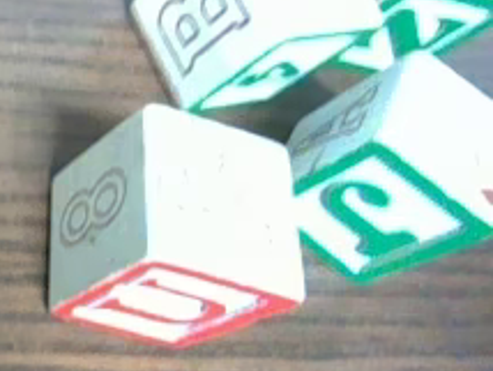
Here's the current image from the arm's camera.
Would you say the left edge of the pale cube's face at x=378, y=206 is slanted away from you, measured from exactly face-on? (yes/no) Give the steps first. Normal (right, down, forward): x=-0.24, y=0.62, z=-0.74
Result: yes
